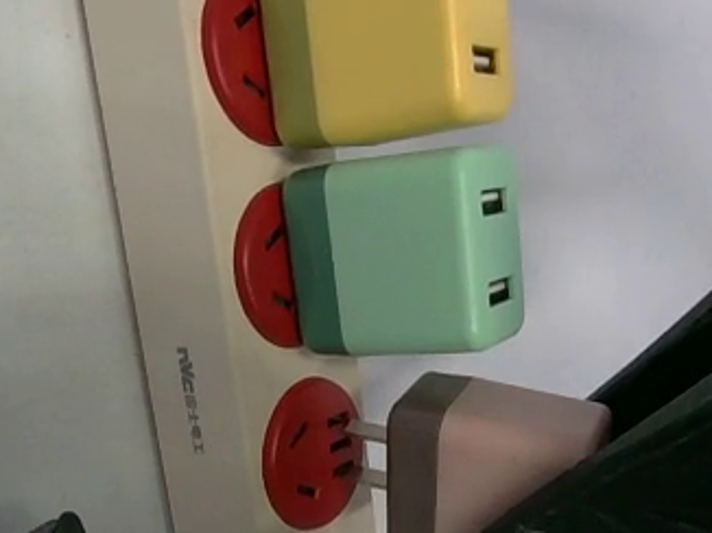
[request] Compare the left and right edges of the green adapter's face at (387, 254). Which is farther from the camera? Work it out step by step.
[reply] Normal (right, down, forward): x=-0.51, y=0.12, z=-0.85
Result: Left.
